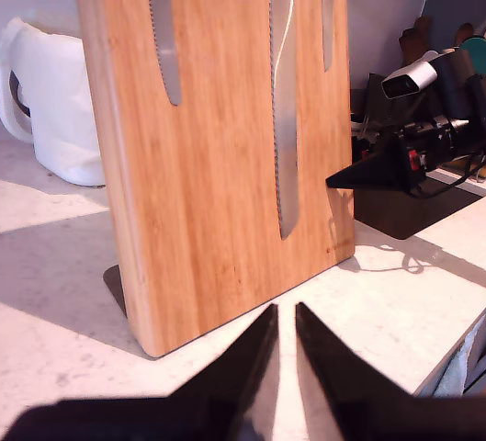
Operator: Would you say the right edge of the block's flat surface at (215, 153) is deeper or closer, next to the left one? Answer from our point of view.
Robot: Deeper.
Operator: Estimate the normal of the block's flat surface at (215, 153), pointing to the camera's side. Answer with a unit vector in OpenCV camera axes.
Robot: (0.72, 0.10, -0.68)
